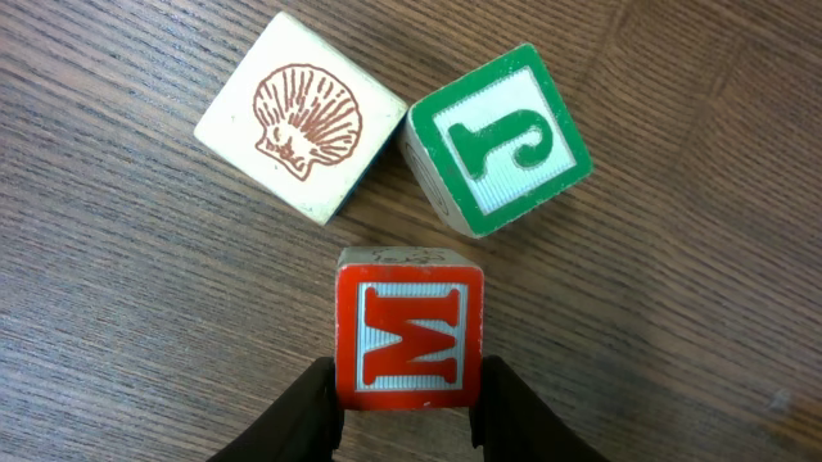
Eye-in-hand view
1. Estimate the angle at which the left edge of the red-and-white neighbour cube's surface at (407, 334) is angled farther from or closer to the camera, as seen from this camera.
Closer by 5 degrees
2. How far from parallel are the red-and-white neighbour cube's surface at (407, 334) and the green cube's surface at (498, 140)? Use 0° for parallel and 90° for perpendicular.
1 degree
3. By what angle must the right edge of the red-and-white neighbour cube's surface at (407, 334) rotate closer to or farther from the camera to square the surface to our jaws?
Turn it closer to the camera by 6 degrees
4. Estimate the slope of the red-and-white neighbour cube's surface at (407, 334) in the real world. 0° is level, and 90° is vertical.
1 degree
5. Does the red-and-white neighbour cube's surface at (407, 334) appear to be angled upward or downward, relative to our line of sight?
Down
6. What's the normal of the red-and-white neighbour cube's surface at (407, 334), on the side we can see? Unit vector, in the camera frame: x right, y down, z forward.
(0.09, 0.10, -0.99)
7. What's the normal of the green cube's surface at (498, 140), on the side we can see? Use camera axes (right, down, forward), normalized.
(0.11, 0.09, -0.99)
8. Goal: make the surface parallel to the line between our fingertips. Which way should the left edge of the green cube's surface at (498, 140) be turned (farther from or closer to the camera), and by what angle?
Turn it farther from the camera by 7 degrees
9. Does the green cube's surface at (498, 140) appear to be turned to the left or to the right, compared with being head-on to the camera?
Right
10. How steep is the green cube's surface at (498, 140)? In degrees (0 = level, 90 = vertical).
0 degrees
